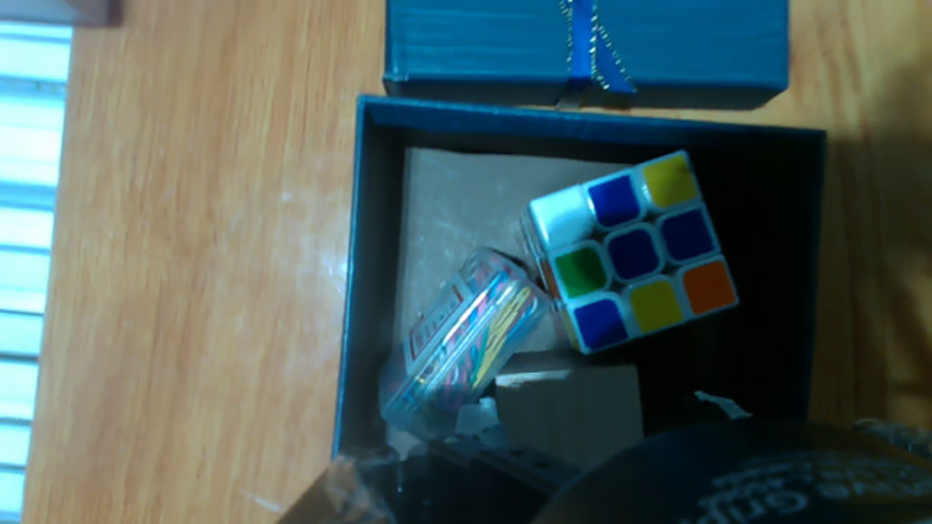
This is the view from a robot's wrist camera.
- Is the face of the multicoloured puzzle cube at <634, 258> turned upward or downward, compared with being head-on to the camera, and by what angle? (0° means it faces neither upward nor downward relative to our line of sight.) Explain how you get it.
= Normal (right, down, forward): [-0.02, -0.03, -1.00]
Result: upward by 2°
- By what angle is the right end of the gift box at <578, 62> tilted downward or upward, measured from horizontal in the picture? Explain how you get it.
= Ends: right <791, 64>; left <384, 59>
Result: downward by 1°
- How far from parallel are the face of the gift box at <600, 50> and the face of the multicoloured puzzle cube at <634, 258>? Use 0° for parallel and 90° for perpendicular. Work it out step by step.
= Normal (right, down, forward): [0.00, -0.01, -1.00]
Other normal: [-0.02, -0.03, -1.00]
Result: 1°
